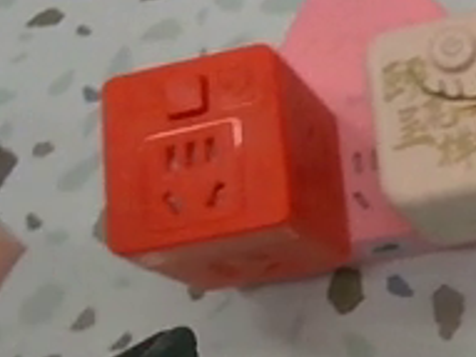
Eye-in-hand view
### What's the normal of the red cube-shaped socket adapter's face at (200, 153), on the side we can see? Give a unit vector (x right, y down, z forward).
[-0.41, -0.29, -0.87]

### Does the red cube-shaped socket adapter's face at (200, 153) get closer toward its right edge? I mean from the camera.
yes

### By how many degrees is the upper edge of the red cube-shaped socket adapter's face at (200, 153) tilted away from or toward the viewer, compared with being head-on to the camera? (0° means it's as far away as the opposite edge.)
20° away

